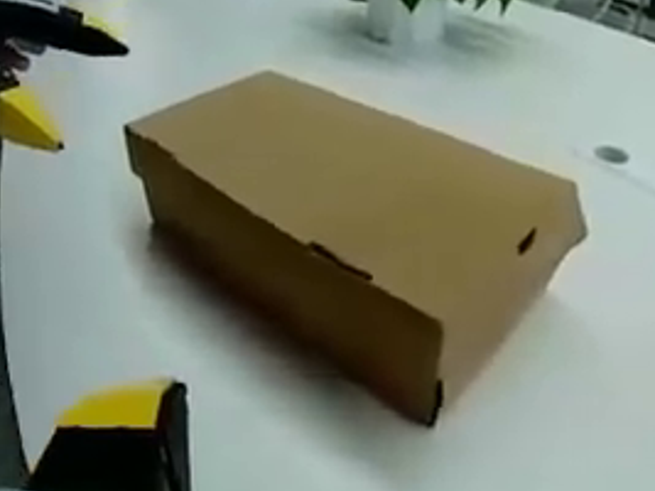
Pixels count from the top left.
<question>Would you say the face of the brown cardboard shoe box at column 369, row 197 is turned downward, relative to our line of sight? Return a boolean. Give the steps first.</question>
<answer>Normal (right, down, forward): (-0.05, -0.78, -0.62)
Result: False</answer>
